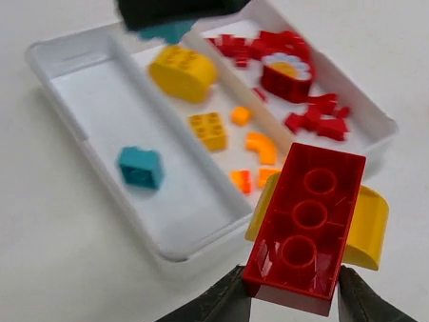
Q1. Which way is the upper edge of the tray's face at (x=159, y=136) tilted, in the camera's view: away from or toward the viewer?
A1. Away.

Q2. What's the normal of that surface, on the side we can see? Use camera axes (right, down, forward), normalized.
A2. [-0.01, -0.61, -0.79]

